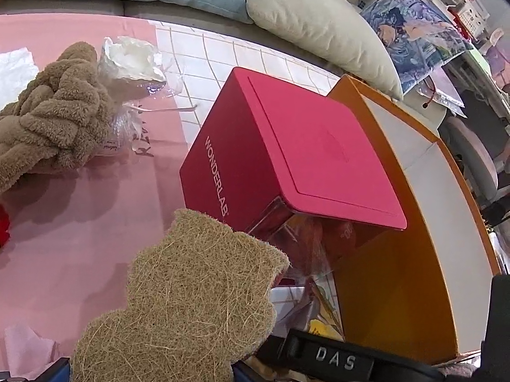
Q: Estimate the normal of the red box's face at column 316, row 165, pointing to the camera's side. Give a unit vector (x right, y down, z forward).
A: (0.49, -0.54, -0.68)
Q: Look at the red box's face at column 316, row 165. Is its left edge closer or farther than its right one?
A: Closer.
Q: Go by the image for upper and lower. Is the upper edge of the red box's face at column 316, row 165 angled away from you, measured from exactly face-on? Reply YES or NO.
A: YES
